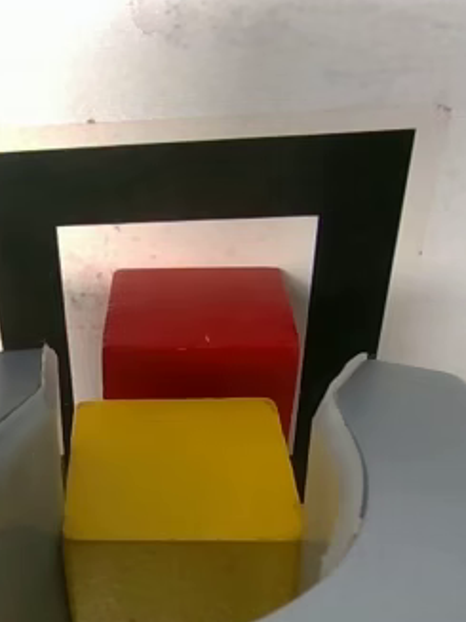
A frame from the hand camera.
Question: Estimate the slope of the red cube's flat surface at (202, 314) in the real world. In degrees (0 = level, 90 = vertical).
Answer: 90 deg.

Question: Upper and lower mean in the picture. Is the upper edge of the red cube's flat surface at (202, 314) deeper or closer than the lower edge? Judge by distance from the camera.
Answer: Deeper.

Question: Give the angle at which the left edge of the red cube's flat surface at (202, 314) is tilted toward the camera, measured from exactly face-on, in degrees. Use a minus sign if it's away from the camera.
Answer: 2

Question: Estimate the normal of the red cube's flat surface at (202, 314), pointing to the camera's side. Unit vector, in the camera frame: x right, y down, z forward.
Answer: [0.04, -0.89, -0.45]

